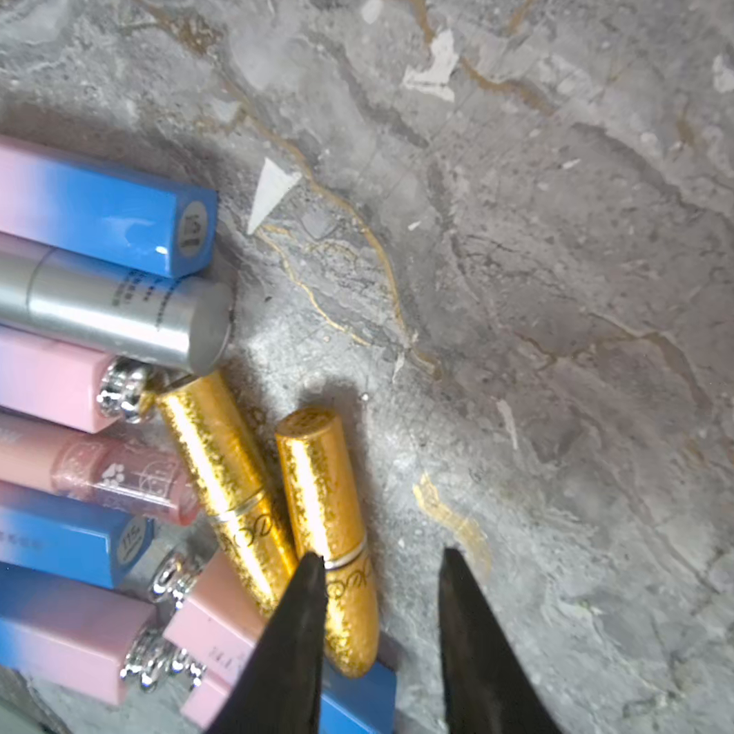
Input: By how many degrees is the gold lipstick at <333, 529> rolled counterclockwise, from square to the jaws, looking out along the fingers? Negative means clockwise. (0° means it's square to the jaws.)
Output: 13
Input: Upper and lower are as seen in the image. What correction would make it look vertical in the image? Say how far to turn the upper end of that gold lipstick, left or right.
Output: Turn it right by 15°.
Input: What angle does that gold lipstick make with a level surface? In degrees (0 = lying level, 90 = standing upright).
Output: 1°.
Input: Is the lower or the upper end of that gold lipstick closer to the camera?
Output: The upper end.
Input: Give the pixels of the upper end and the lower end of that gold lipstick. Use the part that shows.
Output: <302, 409> and <370, 672>
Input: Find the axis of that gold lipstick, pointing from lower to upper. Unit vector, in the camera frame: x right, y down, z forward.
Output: x=-0.23, y=-0.93, z=-0.29
